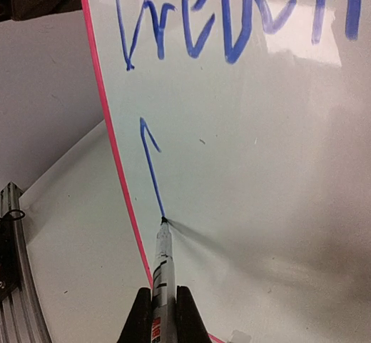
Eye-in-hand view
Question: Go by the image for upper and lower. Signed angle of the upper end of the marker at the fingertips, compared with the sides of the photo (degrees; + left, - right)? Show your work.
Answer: Ends: upper (164, 216); lower (163, 342)
Result: 0

